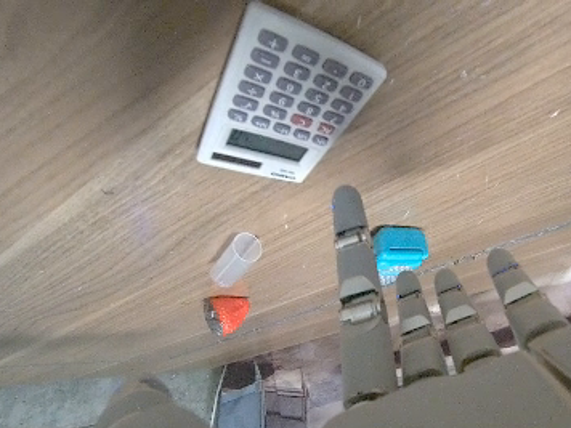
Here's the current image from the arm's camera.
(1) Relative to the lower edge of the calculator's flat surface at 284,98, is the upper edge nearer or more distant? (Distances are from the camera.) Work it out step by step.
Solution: Normal (right, down, forward): [0.06, 0.90, -0.43]
Result: Nearer.
